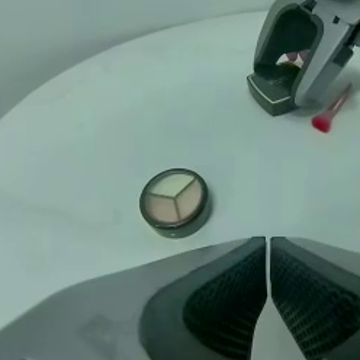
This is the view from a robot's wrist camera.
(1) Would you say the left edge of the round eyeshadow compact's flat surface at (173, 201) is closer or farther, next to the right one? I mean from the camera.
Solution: farther
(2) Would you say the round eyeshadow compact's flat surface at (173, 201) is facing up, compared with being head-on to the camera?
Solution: yes
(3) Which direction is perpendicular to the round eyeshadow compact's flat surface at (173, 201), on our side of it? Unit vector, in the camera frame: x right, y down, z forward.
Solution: x=-0.22, y=-0.54, z=-0.81
